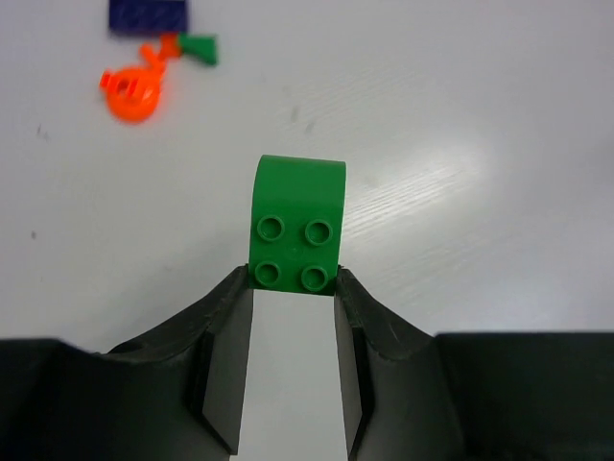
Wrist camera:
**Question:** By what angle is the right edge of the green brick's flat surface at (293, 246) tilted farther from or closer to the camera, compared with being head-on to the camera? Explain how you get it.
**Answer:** Normal (right, down, forward): x=-0.02, y=0.16, z=-0.99
Result: 3 degrees closer to the camera

